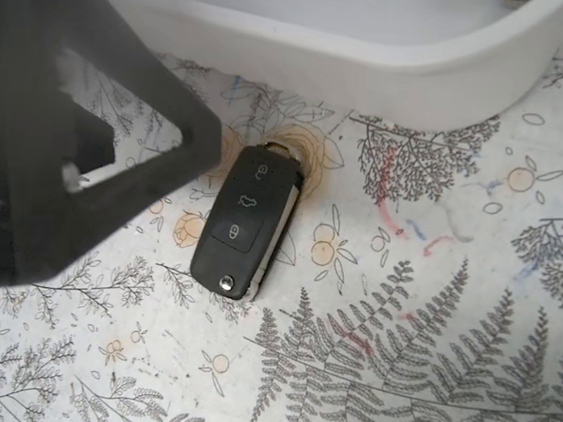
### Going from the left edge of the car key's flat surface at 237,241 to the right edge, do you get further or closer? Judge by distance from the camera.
closer

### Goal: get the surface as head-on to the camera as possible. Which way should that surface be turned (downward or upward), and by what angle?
turn it 14° downward

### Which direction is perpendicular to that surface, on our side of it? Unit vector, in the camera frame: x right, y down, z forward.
[-0.37, -0.27, -0.89]

